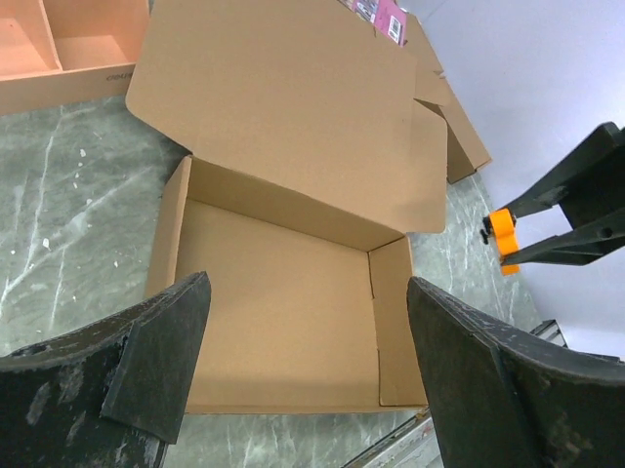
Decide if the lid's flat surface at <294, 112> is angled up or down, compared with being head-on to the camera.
up
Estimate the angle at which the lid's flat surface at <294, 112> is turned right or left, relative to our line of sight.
right by 36 degrees
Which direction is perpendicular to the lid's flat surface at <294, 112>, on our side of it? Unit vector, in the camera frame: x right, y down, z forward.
(0.58, -0.15, -0.80)
